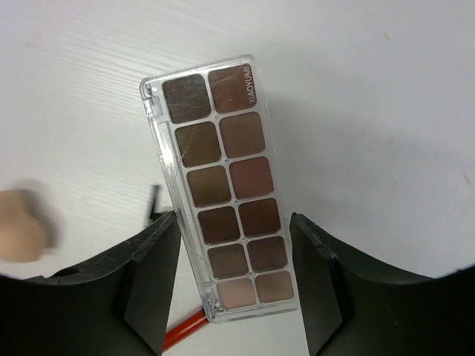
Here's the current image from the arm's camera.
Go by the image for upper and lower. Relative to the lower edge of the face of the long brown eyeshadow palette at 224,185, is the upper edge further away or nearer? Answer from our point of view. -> nearer
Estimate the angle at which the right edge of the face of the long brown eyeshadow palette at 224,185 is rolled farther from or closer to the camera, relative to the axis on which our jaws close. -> 1° farther
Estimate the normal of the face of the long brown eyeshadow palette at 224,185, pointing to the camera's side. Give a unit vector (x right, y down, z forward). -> x=0.02, y=0.23, z=-0.97
